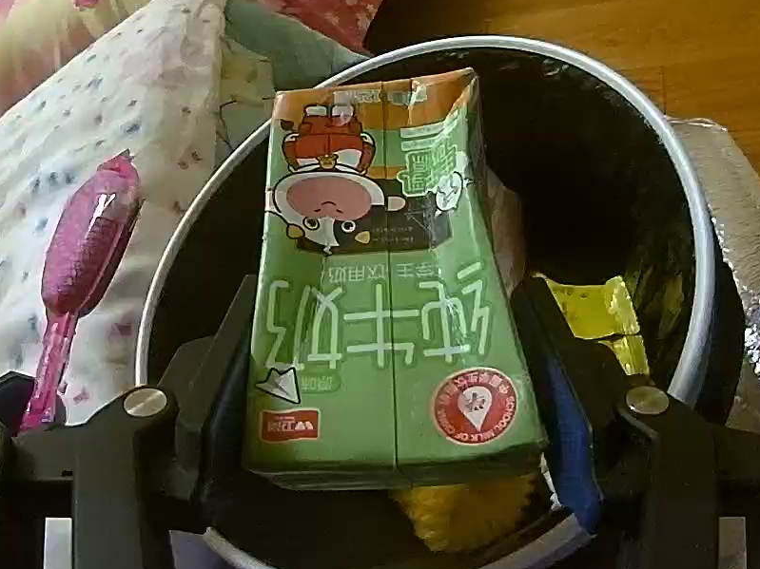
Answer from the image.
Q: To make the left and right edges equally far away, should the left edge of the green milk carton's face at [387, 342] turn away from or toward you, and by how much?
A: Turn it 7 degrees toward me
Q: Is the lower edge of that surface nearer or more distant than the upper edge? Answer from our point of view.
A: Nearer
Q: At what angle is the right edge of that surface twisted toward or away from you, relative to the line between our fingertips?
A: 7 degrees toward
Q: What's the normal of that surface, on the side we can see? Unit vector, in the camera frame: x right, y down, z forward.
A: x=-0.13, y=-0.47, z=-0.87
